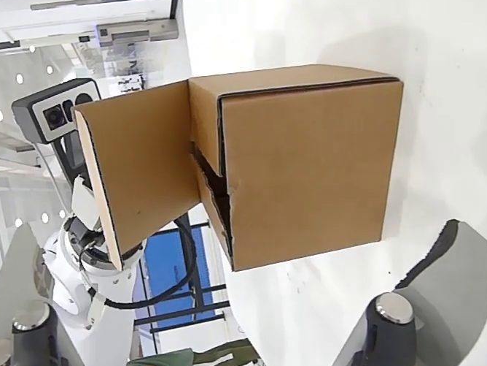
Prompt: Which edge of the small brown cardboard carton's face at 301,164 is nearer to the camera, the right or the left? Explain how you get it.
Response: Normal (right, down, forward): [0.32, 0.37, -0.87]
Result: left

